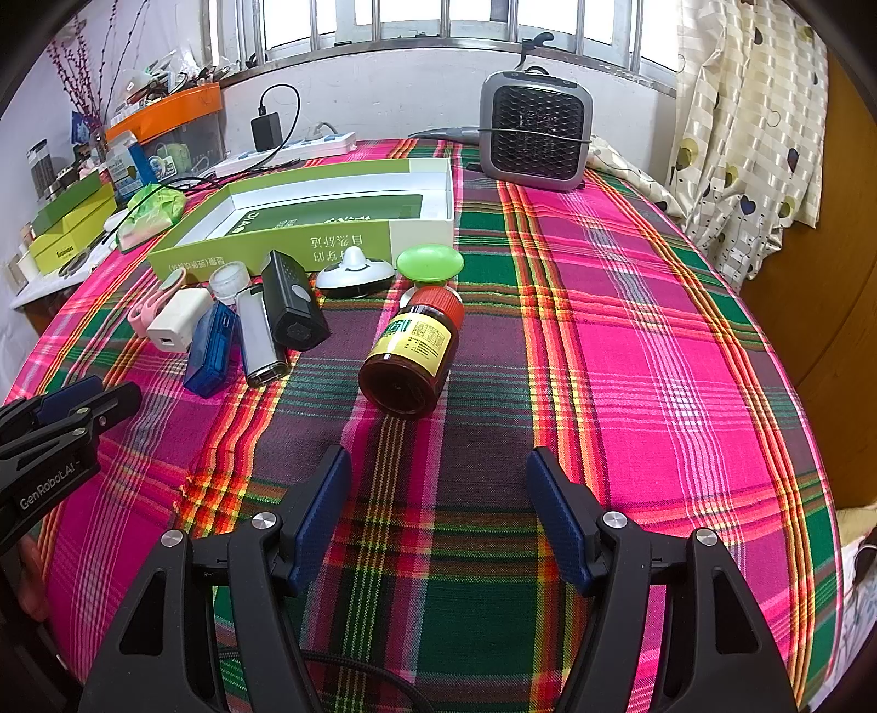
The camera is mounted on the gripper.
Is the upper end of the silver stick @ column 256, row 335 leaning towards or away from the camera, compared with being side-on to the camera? away
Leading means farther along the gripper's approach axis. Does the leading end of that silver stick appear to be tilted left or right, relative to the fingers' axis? left
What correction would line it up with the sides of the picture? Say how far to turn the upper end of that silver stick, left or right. turn it right by 13°
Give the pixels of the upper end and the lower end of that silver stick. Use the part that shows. column 245, row 287 and column 268, row 383
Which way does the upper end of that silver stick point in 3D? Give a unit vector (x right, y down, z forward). (-0.52, -0.64, 0.56)
